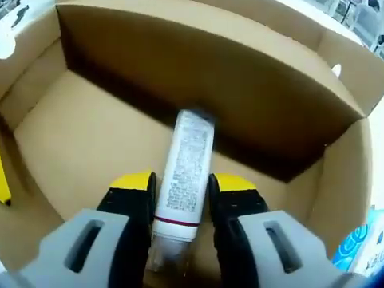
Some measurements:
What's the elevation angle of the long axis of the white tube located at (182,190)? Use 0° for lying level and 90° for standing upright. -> 1°
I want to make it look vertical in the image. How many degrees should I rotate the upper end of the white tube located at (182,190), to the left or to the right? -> turn it to the left by 12°
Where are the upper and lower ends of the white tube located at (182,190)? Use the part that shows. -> (198,111) and (163,266)
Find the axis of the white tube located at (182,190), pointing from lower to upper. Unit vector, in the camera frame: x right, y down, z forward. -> x=0.17, y=-0.92, z=0.36
